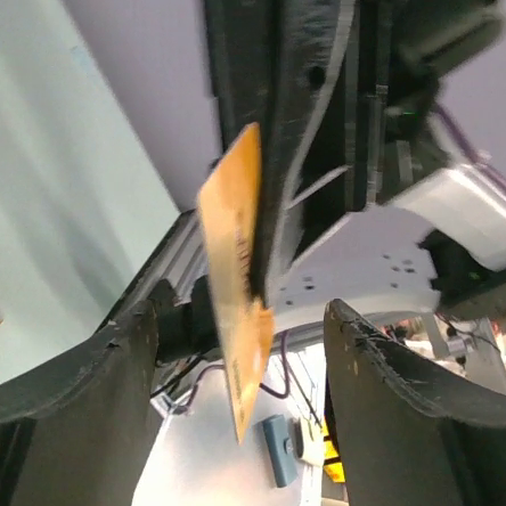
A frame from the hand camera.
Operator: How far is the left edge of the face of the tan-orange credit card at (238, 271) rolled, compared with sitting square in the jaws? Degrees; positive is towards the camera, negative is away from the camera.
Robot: 73
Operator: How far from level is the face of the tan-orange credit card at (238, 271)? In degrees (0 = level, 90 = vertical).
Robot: 21°.
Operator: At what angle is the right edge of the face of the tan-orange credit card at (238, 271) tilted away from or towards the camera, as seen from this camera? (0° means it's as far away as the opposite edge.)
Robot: Away from the camera by 73°.
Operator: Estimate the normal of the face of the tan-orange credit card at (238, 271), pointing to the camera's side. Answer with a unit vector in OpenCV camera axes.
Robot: (0.96, 0.03, -0.27)
